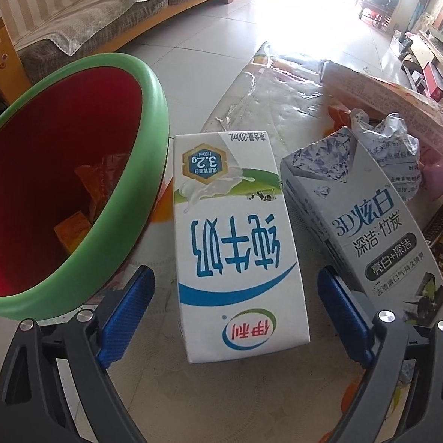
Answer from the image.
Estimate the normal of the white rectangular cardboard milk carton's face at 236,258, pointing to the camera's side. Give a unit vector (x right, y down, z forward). x=0.00, y=-0.34, z=-0.94
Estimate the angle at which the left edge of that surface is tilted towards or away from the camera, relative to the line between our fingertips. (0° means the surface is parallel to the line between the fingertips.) 3° towards.
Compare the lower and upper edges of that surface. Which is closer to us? Lower.
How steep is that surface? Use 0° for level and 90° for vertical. 1°.
